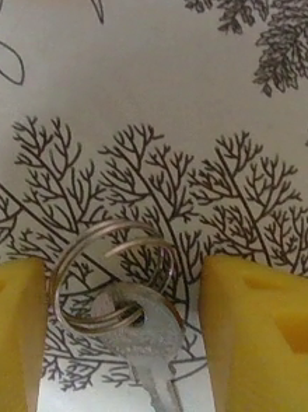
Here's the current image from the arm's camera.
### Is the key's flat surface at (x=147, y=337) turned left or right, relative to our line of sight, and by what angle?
Left by 7 degrees

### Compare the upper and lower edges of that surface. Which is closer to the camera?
Upper

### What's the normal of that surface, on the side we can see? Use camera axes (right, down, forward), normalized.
x=-0.08, y=0.44, z=-0.90

